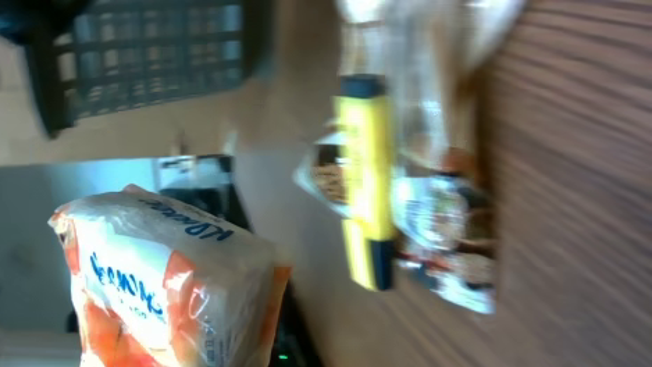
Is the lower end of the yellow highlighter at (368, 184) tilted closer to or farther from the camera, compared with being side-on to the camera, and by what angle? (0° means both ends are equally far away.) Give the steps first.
Ends: lower (373, 290); upper (363, 73)
Axis, upper to lower (right, down, forward): x=0.09, y=0.94, z=0.32
Result: 20 degrees farther

